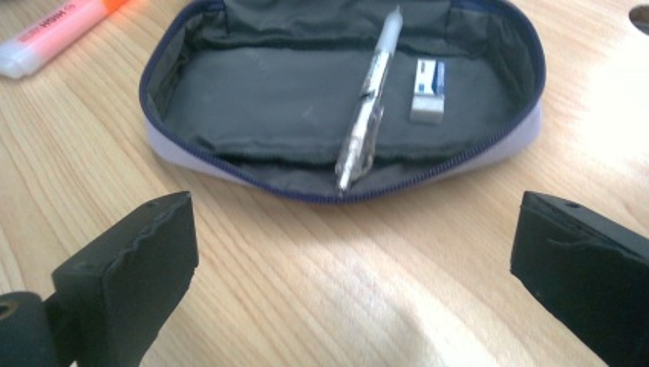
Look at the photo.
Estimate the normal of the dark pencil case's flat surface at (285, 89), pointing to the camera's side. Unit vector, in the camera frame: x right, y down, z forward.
[0.05, -0.50, -0.86]
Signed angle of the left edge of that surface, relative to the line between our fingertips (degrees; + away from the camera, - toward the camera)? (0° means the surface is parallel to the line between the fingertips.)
-2
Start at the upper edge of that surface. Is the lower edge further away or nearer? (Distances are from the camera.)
nearer
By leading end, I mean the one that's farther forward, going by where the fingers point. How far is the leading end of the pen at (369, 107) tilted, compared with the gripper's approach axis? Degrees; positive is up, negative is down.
45
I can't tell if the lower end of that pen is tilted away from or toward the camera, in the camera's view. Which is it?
toward the camera
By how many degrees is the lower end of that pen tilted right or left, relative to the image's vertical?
15° left
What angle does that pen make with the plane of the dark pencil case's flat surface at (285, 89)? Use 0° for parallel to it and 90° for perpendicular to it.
3°
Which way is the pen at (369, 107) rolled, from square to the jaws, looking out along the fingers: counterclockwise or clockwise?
clockwise
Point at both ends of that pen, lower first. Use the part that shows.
(346, 195) and (396, 6)
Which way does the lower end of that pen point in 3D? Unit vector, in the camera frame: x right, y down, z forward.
[-0.26, 0.85, -0.45]
